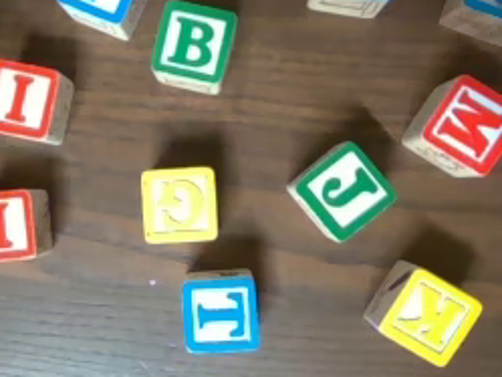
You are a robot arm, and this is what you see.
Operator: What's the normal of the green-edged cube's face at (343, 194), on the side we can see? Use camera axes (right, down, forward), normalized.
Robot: x=0.02, y=0.00, z=-1.00
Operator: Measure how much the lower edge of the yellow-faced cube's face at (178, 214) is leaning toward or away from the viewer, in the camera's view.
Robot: away by 3°
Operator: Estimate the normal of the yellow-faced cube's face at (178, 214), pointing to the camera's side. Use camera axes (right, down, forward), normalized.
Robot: x=0.03, y=0.01, z=-1.00
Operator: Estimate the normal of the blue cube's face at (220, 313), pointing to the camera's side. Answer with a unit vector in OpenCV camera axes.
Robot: x=0.02, y=0.02, z=-1.00
